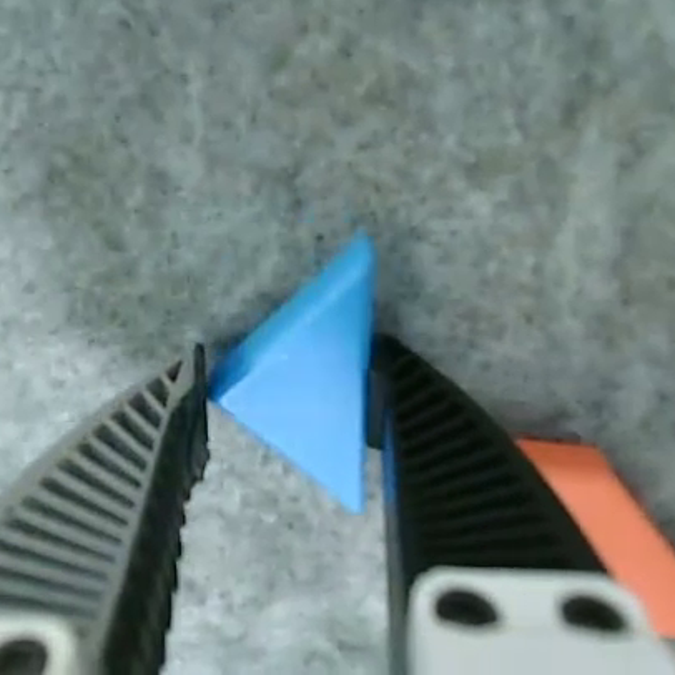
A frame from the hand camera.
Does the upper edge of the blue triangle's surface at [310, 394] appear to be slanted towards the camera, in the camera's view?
yes
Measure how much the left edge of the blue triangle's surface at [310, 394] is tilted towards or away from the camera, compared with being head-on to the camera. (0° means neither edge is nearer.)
6 deg towards
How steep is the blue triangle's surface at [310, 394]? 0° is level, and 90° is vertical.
2 deg
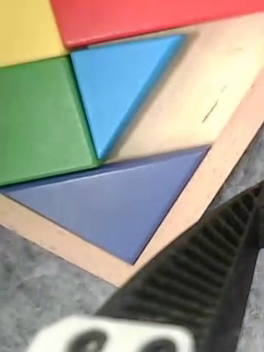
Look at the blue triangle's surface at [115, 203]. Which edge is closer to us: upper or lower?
upper
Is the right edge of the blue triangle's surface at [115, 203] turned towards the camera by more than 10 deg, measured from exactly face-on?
yes
